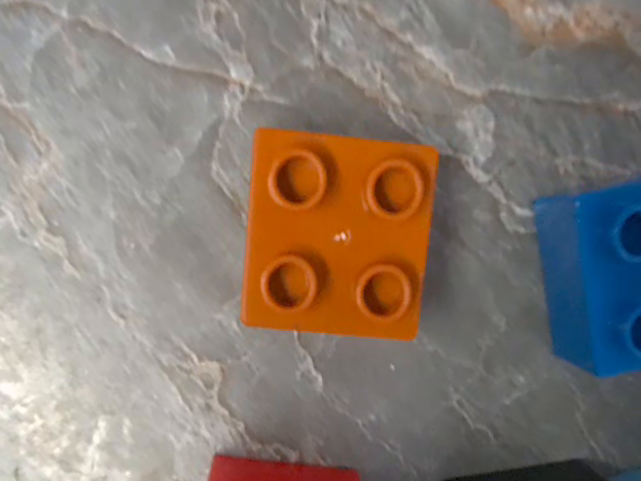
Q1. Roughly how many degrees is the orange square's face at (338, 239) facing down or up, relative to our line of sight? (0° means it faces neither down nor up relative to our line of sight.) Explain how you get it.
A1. Normal (right, down, forward): [0.13, 0.05, -0.99]
Result: 3 deg down

